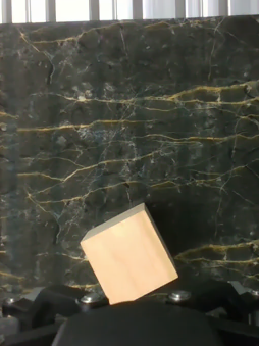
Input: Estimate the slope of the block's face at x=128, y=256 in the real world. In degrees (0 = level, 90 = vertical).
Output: 4°
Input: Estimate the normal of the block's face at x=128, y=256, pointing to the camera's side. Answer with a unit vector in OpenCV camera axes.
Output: [-0.07, 0.02, -1.00]
